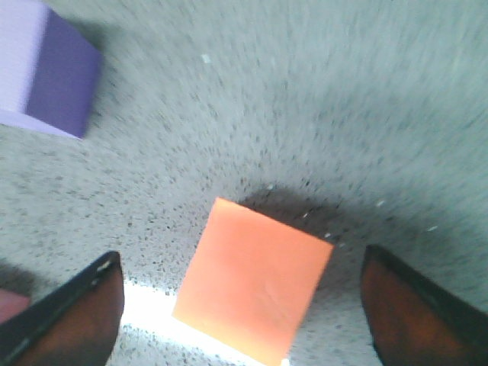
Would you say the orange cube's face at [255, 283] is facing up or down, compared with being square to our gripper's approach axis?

Up

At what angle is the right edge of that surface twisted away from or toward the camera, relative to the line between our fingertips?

5° toward the camera

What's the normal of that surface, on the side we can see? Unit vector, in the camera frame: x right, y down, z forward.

(-0.11, -0.07, -0.99)

